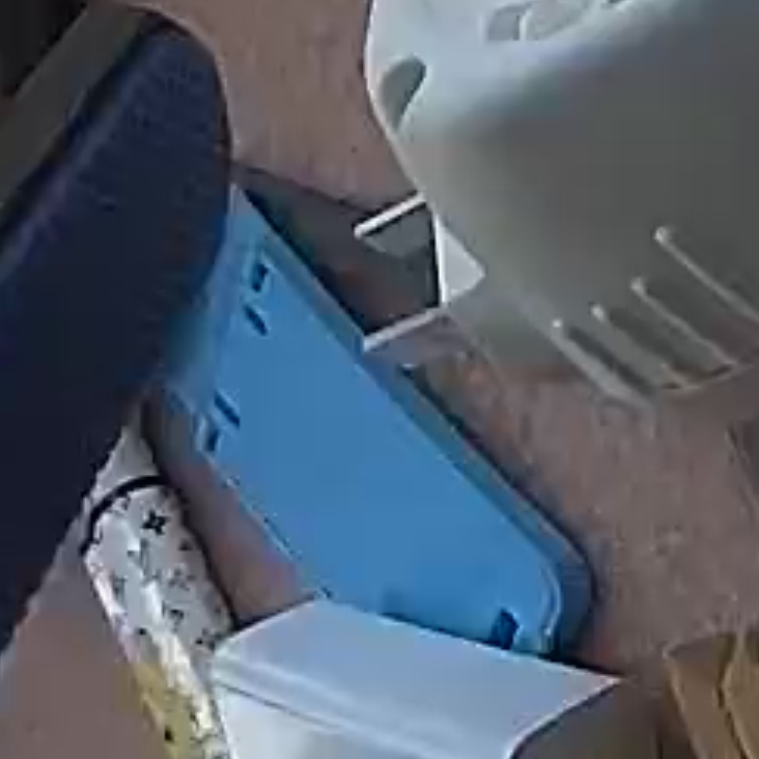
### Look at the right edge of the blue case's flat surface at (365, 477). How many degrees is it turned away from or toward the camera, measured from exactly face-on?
toward the camera by 54 degrees

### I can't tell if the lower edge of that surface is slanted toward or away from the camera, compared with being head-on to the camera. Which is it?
away from the camera

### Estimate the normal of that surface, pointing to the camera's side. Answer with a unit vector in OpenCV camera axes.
(-0.78, 0.19, -0.59)

